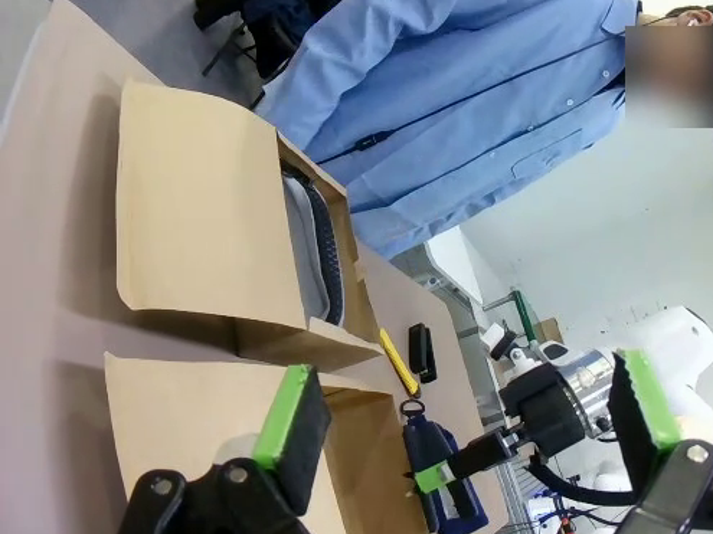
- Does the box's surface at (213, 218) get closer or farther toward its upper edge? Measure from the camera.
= farther
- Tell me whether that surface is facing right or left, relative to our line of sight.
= right
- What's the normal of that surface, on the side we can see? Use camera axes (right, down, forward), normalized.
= [0.72, -0.36, -0.60]
